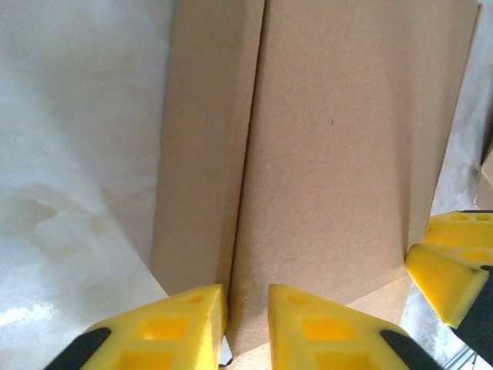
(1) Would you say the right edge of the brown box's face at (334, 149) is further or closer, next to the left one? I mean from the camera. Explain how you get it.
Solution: Normal (right, down, forward): [0.62, 0.20, -0.76]
Result: further
